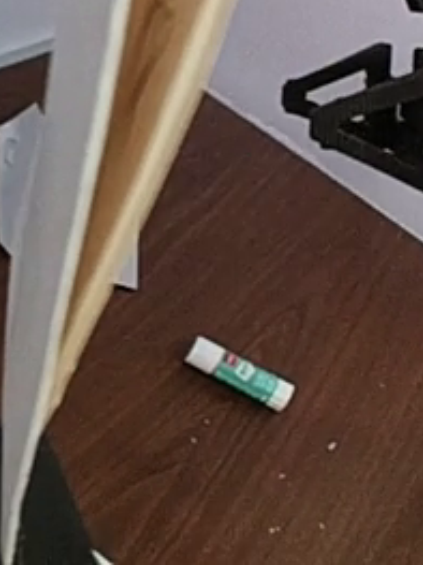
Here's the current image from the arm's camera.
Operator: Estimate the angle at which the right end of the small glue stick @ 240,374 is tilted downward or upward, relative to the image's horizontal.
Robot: 27 degrees down
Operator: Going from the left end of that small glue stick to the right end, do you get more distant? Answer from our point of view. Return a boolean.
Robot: true
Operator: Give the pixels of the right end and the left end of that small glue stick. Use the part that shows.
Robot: 290,399 and 190,348
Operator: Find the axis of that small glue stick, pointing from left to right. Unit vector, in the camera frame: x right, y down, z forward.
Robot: (0.88, 0.47, 0.07)
